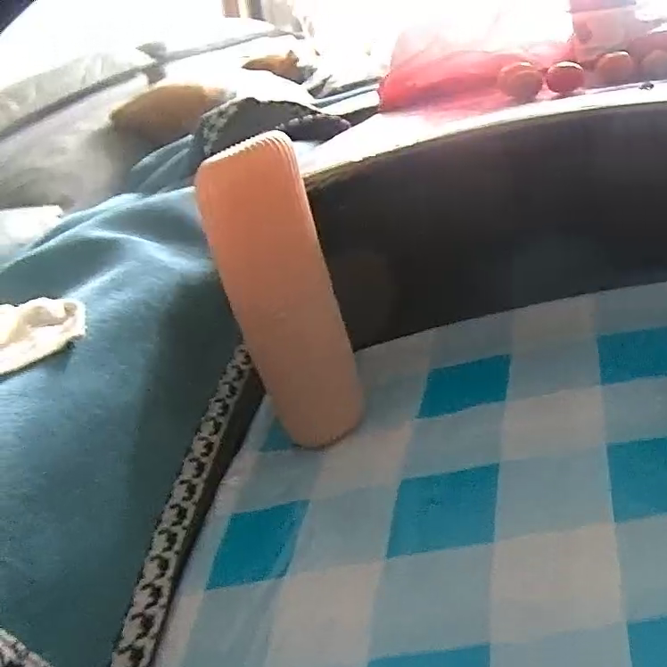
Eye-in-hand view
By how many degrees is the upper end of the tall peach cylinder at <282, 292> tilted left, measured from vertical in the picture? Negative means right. 18
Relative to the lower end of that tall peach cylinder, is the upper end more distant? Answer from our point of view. no
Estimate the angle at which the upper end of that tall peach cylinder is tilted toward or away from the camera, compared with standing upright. 1° toward
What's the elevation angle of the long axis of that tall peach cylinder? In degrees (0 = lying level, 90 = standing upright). 87°
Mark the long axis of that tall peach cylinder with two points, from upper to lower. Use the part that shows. <241, 143> and <337, 439>
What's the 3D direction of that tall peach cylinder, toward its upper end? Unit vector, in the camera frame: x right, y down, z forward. [-0.33, -0.86, -0.38]
